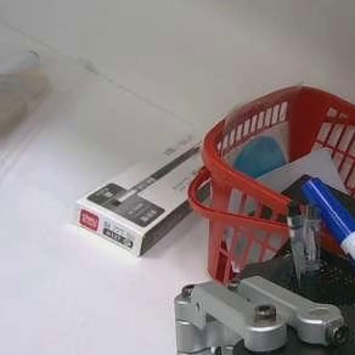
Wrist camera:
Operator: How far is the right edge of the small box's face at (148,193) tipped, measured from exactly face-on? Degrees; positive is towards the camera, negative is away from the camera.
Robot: -11
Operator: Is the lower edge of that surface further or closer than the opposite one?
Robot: closer
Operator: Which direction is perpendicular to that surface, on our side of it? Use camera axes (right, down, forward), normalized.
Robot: (0.16, -0.78, -0.61)
